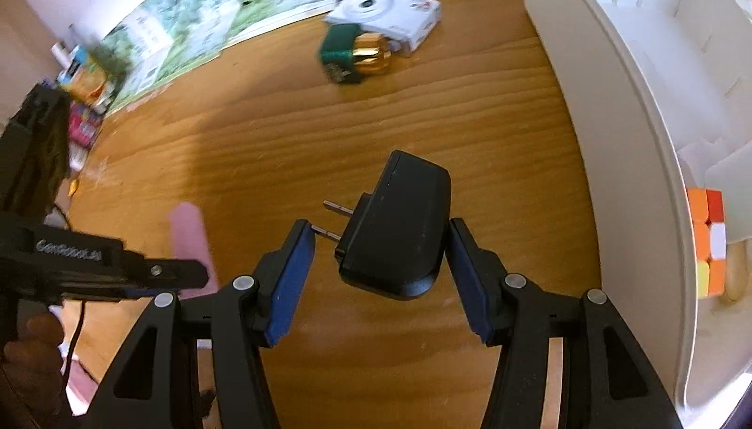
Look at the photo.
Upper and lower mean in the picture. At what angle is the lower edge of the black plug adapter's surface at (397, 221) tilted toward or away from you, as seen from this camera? 27 degrees toward me
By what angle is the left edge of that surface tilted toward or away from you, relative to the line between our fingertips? 3 degrees toward me
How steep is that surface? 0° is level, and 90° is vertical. 22 degrees
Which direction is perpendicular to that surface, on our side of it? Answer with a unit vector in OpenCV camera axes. (0.04, -0.47, -0.88)
